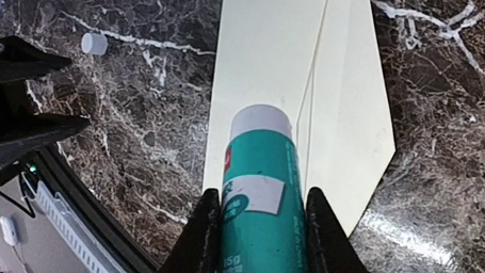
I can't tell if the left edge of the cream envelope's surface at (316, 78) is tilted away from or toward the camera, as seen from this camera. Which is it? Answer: Away.
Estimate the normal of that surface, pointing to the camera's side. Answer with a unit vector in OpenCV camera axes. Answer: [-0.54, 0.16, -0.83]
